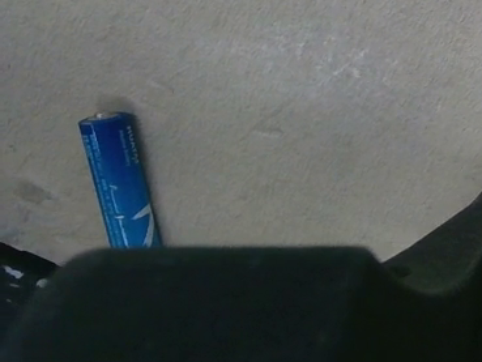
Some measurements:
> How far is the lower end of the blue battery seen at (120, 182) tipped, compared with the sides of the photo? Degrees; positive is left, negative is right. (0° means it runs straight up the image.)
-13
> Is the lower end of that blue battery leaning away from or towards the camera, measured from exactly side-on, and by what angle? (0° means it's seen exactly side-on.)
15° away
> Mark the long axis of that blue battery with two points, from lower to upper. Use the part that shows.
(136, 253) and (104, 112)
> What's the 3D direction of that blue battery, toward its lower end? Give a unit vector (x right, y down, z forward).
x=0.19, y=0.94, z=0.30
